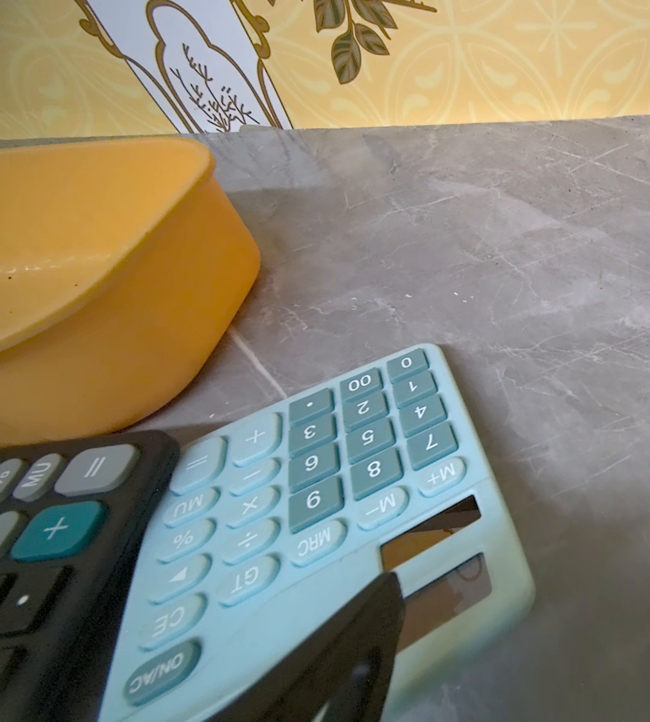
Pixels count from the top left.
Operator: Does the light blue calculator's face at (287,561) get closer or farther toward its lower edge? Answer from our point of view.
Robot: Closer.
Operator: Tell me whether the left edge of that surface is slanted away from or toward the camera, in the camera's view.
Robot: Away.
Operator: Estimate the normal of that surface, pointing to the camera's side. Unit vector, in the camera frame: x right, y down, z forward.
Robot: [-0.43, -0.70, -0.57]
